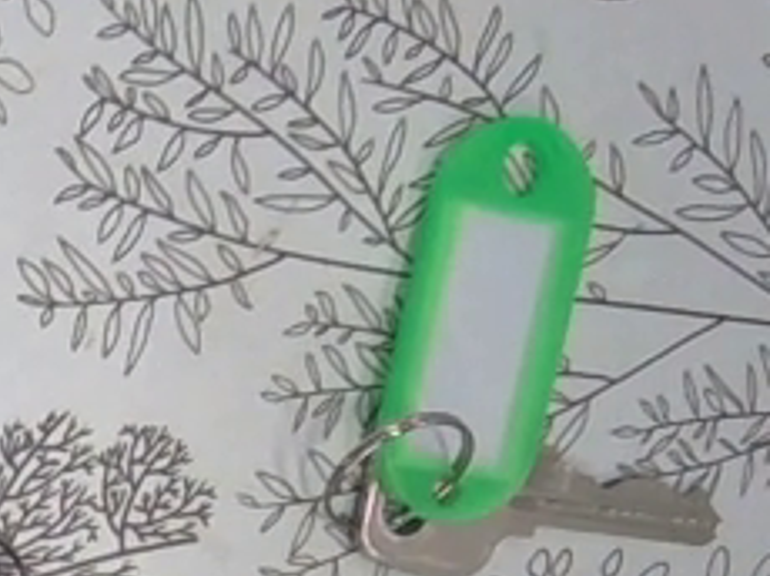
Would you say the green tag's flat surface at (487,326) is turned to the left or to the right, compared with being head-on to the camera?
To the right.
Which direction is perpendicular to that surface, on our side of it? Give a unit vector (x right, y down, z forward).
[0.55, -0.09, -0.83]
